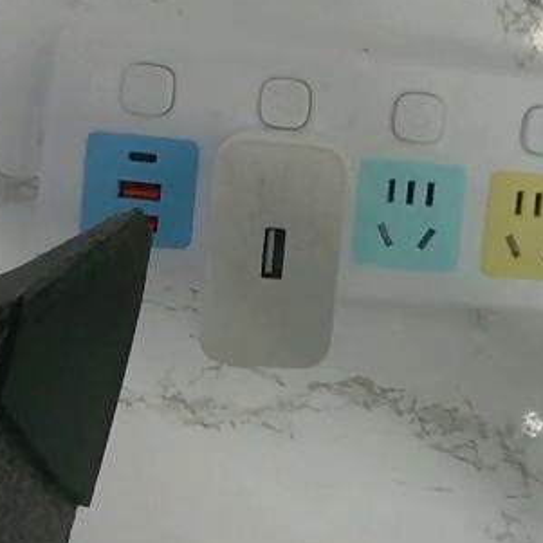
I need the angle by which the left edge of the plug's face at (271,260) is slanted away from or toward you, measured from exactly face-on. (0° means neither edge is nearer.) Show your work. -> Normal (right, down, forward): (-0.03, 0.21, -0.98)
Result: away by 2 degrees
